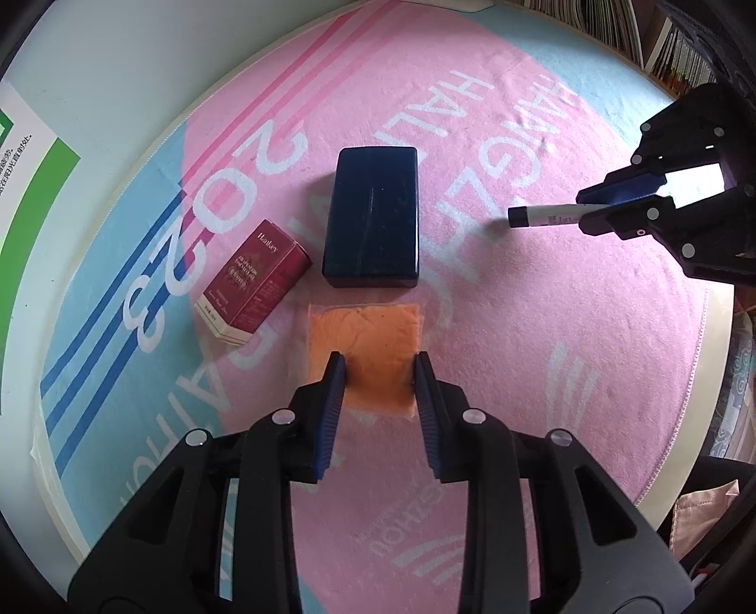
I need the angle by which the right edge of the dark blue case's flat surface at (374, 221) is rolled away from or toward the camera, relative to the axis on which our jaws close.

5° toward the camera.

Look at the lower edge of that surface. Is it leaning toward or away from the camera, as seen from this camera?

Toward the camera.

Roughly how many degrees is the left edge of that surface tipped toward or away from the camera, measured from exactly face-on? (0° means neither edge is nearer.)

6° away from the camera.

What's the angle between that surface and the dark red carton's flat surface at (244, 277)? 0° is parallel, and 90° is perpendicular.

0°.

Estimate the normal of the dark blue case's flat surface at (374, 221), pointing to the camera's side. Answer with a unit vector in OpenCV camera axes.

[-0.08, -0.22, -0.97]

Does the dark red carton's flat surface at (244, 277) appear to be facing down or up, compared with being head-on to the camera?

Up.

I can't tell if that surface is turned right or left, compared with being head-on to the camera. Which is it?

Left.

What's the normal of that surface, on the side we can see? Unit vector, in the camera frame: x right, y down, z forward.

[-0.08, -0.23, -0.97]

